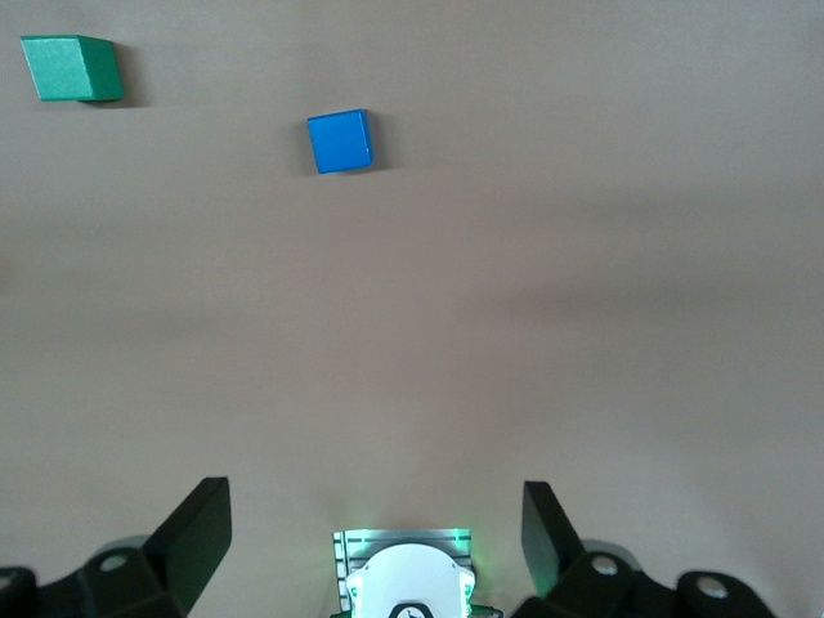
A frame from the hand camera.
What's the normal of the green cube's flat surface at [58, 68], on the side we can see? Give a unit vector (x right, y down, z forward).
[0.02, 0.39, -0.92]
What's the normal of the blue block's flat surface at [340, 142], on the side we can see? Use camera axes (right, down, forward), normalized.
[-0.02, 0.42, -0.91]
